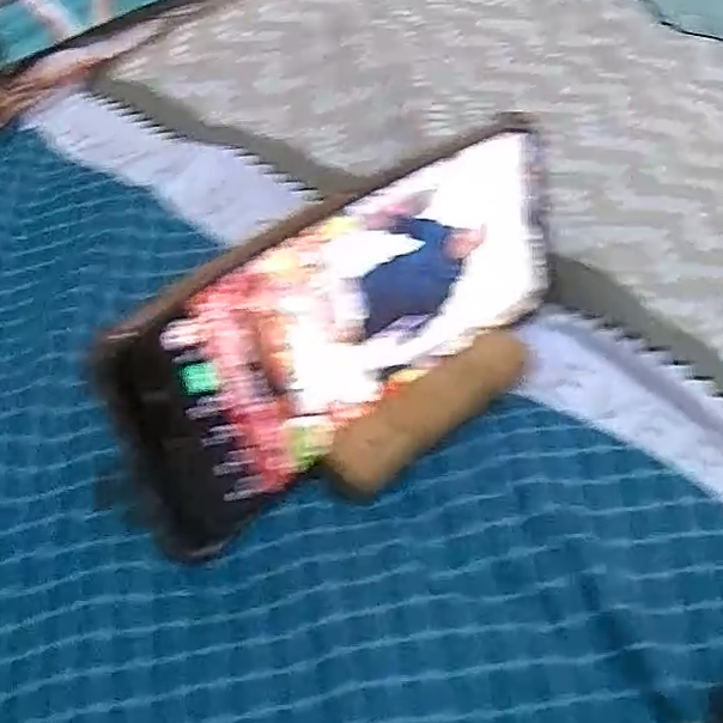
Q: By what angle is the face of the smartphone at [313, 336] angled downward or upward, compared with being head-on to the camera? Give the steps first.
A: Normal (right, down, forward): (0.59, 0.25, -0.77)
Result: Down by 16 deg
